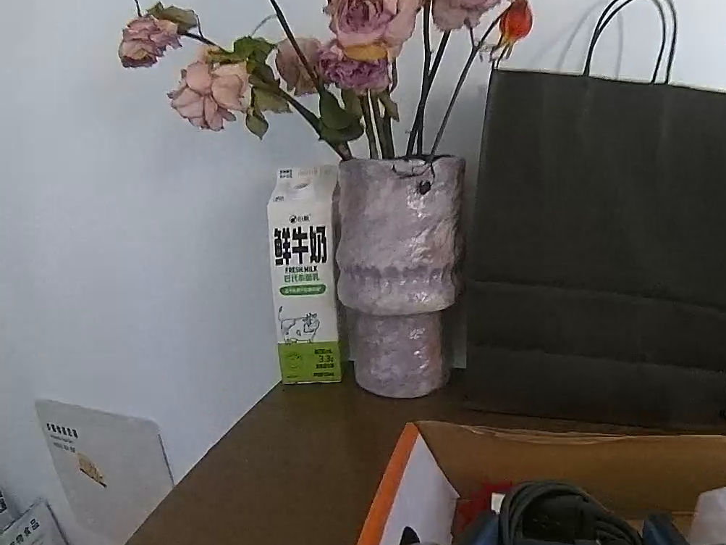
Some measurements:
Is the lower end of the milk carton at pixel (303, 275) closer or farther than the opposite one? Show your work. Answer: Ends: lower (309, 384); upper (303, 166)
Axis, upper to lower (right, down, forward): [0.02, 0.98, 0.20]
Result: Farther.
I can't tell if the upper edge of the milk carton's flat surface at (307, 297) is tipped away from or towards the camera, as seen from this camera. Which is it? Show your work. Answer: Normal (right, down, forward): [-0.14, 0.21, -0.97]
Result: Towards.
